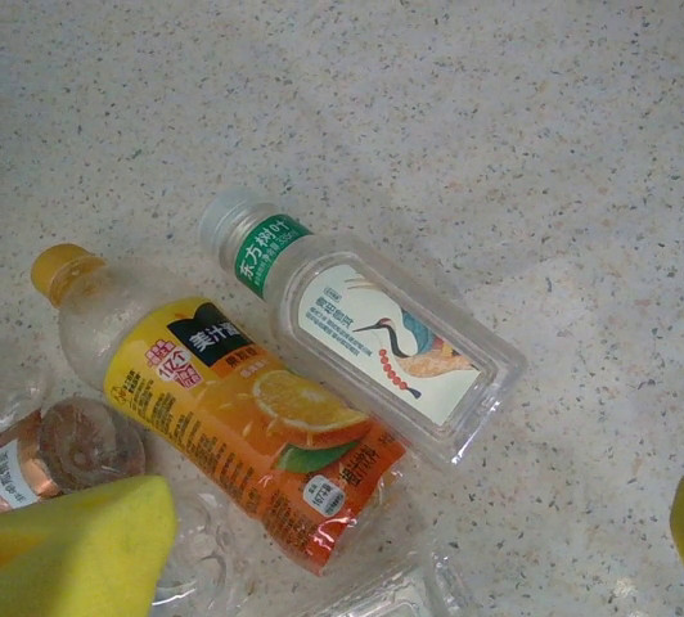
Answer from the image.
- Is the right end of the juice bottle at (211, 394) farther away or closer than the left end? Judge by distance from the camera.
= closer
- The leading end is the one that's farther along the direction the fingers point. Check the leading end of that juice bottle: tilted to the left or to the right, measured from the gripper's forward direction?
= left
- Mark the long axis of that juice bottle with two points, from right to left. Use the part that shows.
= (359, 518) and (44, 251)
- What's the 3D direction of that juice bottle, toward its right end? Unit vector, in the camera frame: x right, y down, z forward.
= [0.76, 0.55, -0.35]
